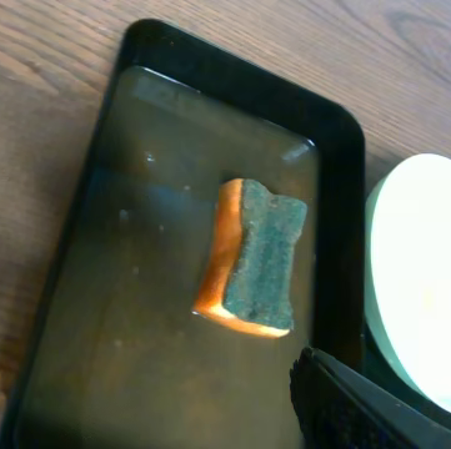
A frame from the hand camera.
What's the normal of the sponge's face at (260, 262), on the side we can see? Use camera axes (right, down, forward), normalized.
(0.48, -0.26, -0.84)
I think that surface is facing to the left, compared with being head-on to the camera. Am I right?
No.
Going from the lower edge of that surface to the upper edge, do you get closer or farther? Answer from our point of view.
Farther.
